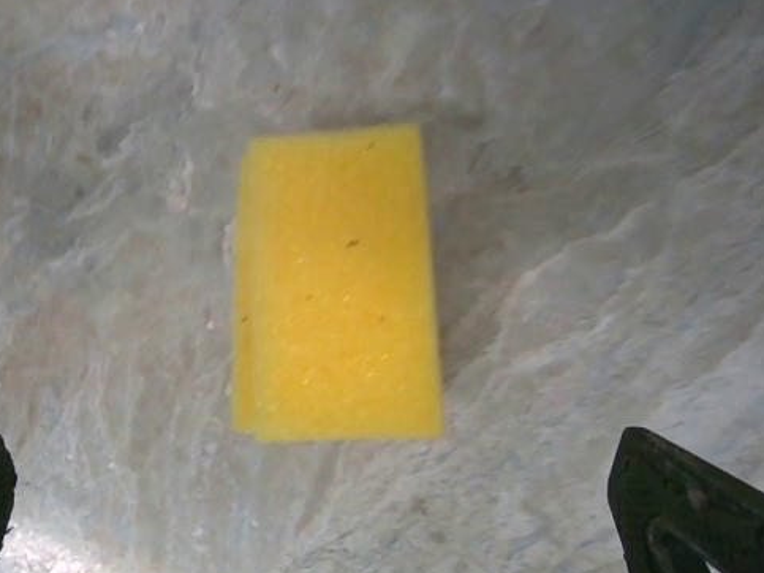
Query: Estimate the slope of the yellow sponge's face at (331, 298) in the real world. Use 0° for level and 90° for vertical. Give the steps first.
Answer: Normal (right, down, forward): x=-0.05, y=-0.14, z=-0.99
Up: x=-0.03, y=-0.12, z=-0.99
Result: 1 deg
